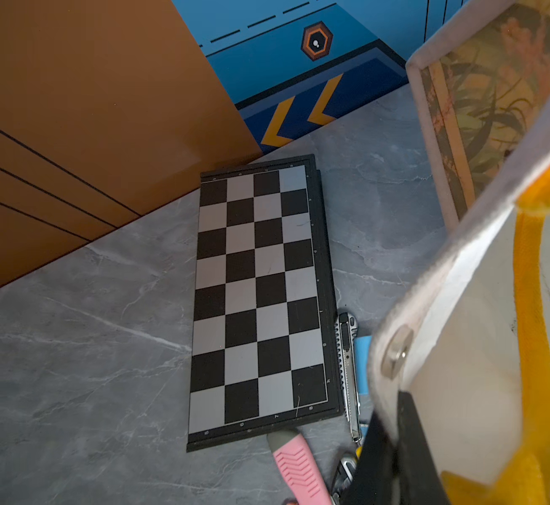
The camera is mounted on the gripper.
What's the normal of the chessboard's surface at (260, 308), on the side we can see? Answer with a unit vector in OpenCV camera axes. (-0.34, -0.36, -0.87)
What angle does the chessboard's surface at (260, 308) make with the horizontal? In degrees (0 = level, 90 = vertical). 0°
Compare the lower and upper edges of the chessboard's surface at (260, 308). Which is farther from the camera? Upper
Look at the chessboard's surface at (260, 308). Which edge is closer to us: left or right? Right
